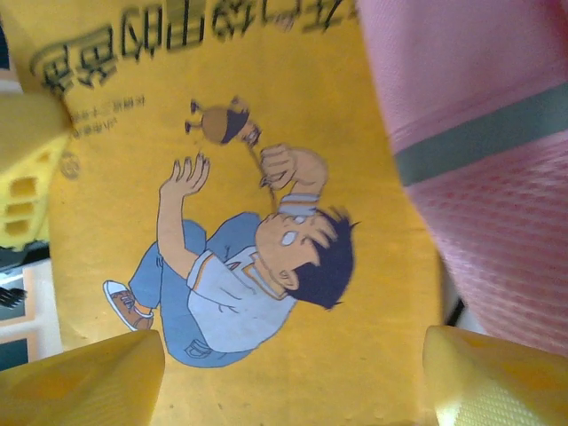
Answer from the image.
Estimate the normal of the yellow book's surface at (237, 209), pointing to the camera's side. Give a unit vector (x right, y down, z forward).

x=-0.07, y=0.10, z=-0.99

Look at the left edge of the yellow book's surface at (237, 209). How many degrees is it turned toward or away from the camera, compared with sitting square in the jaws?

Away by 4 degrees

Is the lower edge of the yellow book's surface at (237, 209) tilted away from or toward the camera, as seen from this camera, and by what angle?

Away by 5 degrees

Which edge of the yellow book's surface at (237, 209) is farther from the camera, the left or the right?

Left

